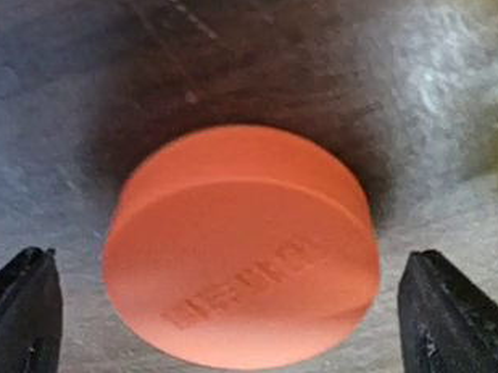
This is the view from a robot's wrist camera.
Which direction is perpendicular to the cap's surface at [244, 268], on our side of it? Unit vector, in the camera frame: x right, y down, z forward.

(-0.01, 0.54, -0.84)

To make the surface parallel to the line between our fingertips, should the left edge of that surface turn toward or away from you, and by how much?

Turn it 2° toward me.

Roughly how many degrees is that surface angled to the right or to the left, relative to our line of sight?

1° to the left.

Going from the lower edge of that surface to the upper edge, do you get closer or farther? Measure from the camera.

Closer.

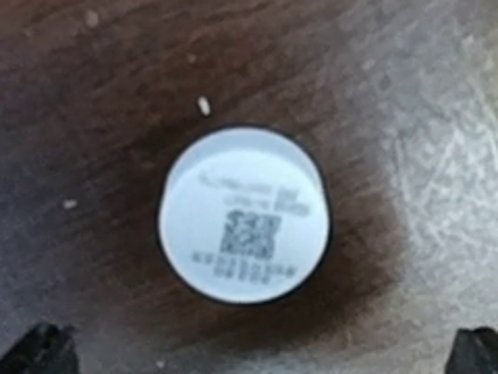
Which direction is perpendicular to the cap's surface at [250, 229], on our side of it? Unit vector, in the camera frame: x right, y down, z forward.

(0.04, 0.36, -0.93)

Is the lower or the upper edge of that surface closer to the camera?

The upper edge.

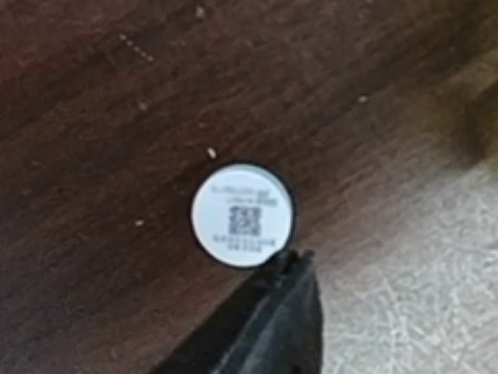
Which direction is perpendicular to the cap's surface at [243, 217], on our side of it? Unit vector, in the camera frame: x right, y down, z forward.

(-0.02, 0.10, -0.99)

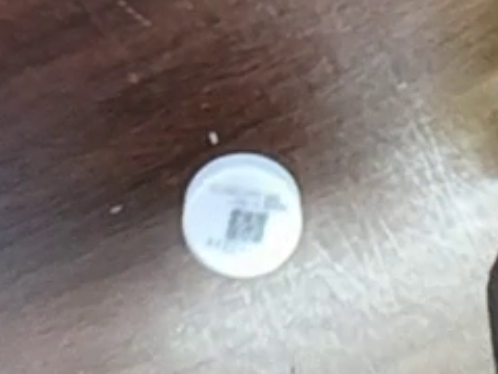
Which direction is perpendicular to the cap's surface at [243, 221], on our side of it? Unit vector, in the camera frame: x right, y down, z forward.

(0.04, 0.30, -0.95)

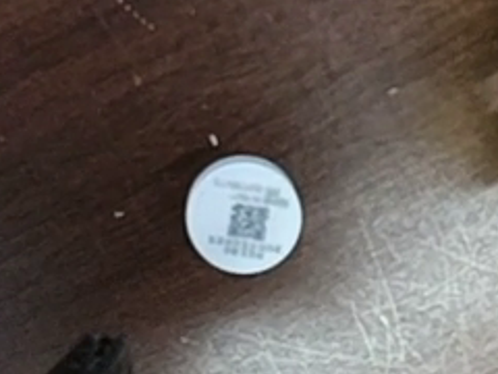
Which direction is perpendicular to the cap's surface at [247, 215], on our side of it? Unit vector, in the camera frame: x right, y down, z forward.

(0.06, 0.14, -0.99)

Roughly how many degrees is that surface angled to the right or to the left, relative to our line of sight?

3° to the right.

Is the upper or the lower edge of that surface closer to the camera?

The upper edge.

